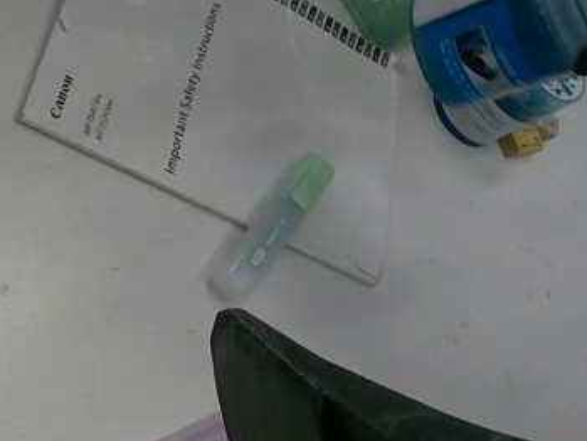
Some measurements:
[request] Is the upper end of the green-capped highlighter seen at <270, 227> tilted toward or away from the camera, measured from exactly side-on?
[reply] Away from the camera.
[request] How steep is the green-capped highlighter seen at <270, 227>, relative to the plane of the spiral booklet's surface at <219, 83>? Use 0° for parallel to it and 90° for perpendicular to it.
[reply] 3 deg.
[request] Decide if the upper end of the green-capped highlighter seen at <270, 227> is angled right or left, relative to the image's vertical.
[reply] Right.
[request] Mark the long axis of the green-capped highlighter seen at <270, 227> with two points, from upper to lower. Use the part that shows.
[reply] <323, 157> and <219, 294>
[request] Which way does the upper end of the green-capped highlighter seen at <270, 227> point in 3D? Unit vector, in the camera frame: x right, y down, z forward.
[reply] (0.48, -0.68, 0.56)
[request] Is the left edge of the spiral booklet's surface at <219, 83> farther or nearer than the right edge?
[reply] Nearer.
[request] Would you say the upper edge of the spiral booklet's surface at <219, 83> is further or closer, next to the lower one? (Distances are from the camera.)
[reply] Further.
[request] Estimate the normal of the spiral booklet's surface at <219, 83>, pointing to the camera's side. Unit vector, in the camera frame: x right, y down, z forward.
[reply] (0.63, -0.25, -0.74)
